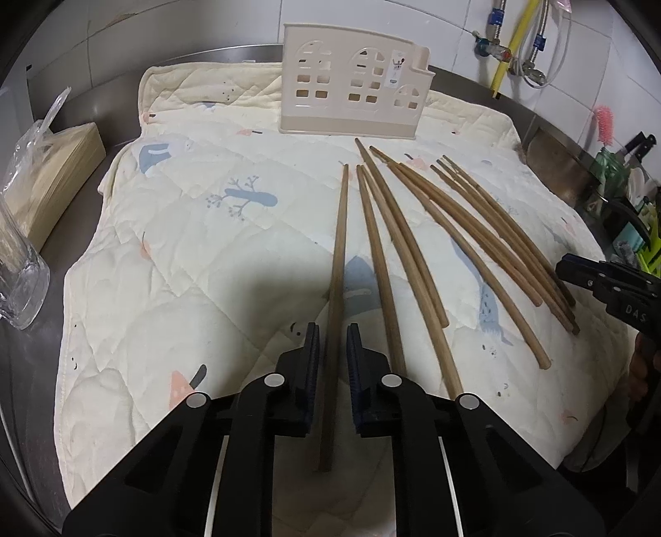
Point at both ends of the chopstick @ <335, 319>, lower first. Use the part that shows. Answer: <323, 471> and <345, 164>
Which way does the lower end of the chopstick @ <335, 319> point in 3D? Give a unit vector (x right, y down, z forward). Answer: x=-0.07, y=0.78, z=-0.62
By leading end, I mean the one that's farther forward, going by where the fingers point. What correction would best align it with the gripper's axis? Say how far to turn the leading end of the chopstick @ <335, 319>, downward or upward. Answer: Turn it 36 degrees down
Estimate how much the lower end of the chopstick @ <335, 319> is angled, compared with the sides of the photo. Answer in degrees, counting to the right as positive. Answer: -4
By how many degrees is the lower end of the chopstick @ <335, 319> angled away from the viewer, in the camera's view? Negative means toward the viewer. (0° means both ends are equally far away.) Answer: -41
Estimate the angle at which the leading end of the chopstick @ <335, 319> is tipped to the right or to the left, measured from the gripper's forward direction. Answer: 5 degrees right
